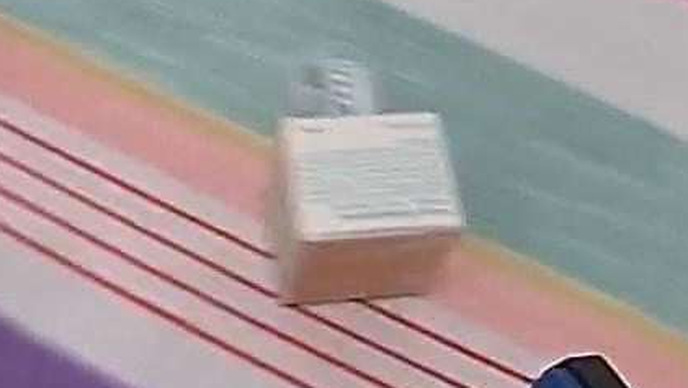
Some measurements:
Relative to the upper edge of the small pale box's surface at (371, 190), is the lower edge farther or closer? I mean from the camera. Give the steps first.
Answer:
Normal (right, down, forward): (0.17, -0.50, -0.85)
Result: Closer.
